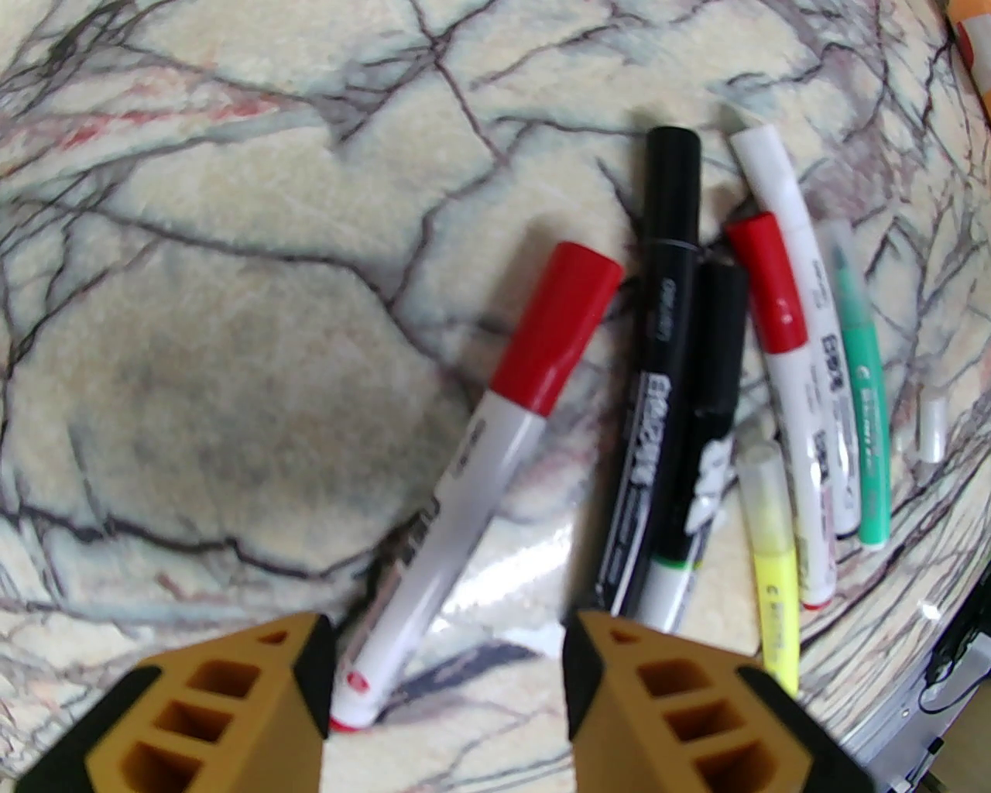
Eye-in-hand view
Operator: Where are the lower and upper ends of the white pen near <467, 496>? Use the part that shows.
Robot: <332, 728> and <593, 249>
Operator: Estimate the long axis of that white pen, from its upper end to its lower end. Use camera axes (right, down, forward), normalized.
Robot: [-0.46, 0.89, 0.05]
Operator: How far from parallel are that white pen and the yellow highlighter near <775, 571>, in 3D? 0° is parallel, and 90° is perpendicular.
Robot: 51 deg
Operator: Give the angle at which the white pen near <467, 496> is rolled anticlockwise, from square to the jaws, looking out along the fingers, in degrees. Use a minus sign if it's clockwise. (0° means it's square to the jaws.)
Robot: -28
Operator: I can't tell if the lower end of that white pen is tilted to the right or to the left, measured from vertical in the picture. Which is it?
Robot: left
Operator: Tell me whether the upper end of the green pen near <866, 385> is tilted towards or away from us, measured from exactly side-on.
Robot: towards
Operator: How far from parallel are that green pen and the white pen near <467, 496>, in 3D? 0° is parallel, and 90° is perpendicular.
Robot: 50 deg
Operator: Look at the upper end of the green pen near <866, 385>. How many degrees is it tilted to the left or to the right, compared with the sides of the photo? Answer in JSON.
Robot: {"direction": "left", "degrees": 7}
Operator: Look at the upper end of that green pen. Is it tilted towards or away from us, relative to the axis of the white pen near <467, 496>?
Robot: towards
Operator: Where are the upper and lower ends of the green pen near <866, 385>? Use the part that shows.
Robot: <832, 224> and <873, 549>
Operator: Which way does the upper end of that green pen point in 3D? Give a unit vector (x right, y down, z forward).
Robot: [-0.37, -0.90, -0.22]
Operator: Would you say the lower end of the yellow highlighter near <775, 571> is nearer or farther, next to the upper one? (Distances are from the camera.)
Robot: farther
